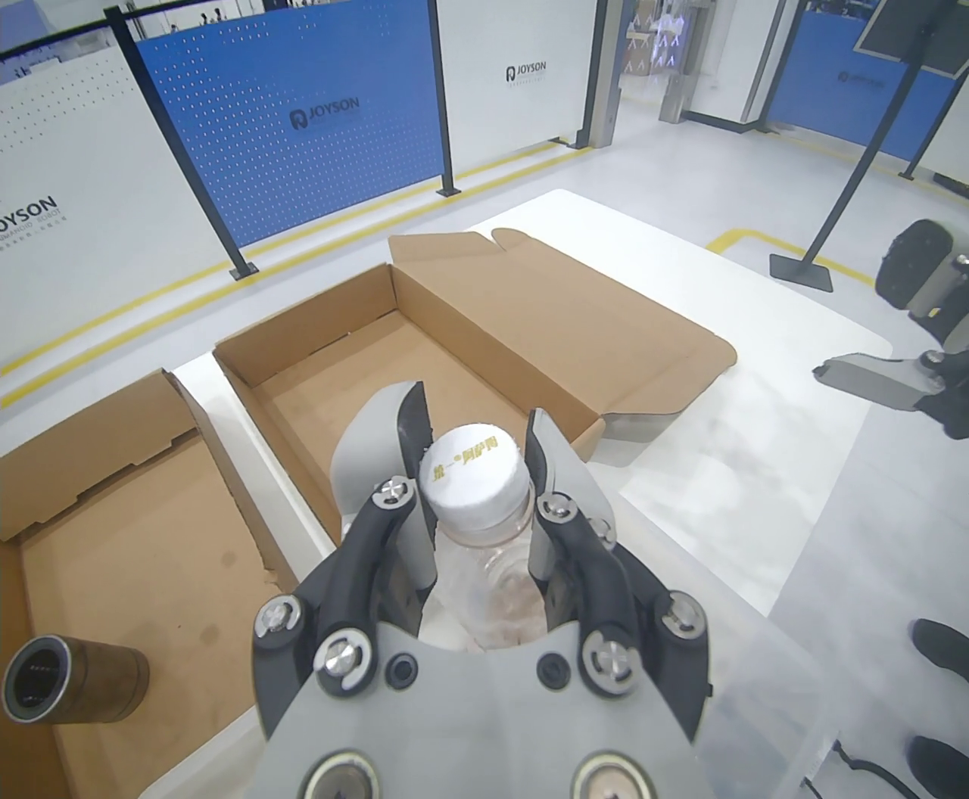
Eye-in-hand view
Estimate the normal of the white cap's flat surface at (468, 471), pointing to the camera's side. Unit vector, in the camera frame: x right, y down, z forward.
[-0.23, -0.66, -0.72]
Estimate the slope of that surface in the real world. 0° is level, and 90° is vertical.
14 degrees
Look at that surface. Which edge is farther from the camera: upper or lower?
The upper edge
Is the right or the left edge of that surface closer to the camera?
The right edge
